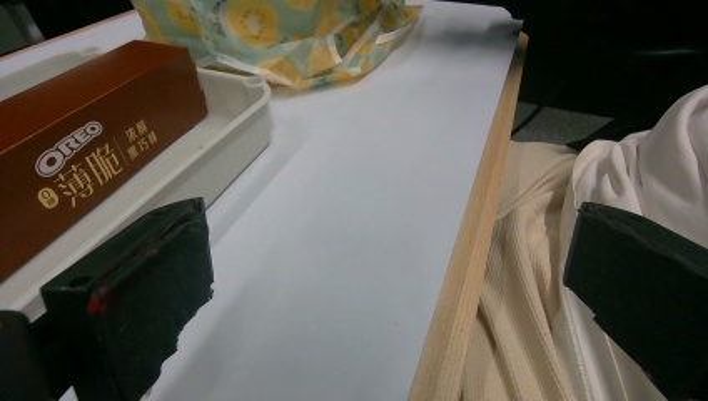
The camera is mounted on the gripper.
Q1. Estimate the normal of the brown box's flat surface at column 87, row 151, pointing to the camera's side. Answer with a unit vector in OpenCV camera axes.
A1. (0.94, 0.23, -0.27)

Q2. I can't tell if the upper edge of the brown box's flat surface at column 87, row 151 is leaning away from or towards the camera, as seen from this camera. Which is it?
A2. towards

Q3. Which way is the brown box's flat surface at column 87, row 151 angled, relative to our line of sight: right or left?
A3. right

